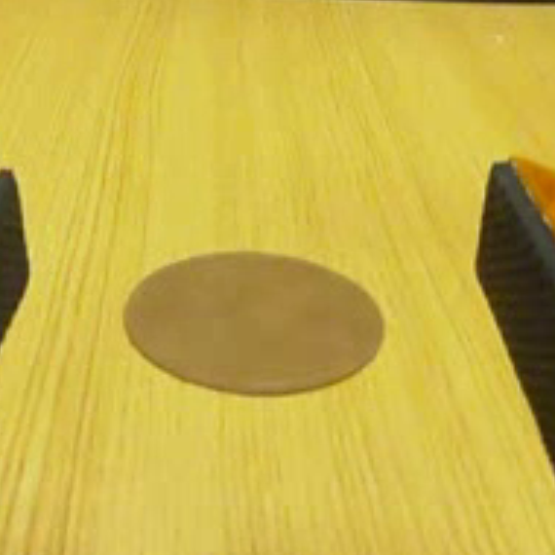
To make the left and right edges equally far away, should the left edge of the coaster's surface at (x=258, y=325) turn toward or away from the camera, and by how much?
turn it 6 degrees away from the camera
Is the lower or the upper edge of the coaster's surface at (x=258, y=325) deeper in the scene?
upper
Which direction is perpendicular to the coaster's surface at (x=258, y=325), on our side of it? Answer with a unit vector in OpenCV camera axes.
x=0.08, y=-0.77, z=-0.64
